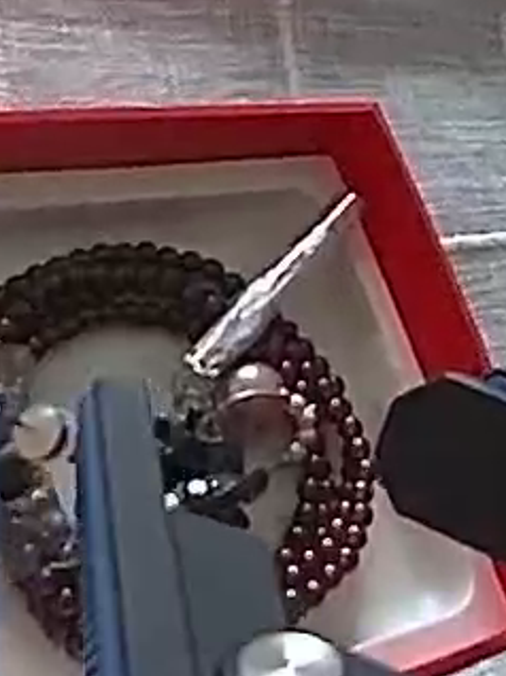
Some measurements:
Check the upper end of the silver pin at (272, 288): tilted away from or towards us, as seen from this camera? Away from us
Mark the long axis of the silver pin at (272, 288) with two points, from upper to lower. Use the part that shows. (352, 196) and (190, 379)
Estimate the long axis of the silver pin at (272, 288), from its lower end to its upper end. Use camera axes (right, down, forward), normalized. [0.54, -0.62, 0.57]
